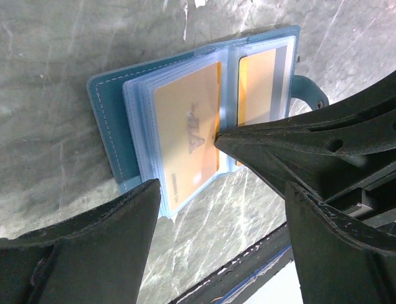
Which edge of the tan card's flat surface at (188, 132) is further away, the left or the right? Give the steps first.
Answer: Normal (right, down, forward): [0.76, 0.36, -0.54]
Result: right
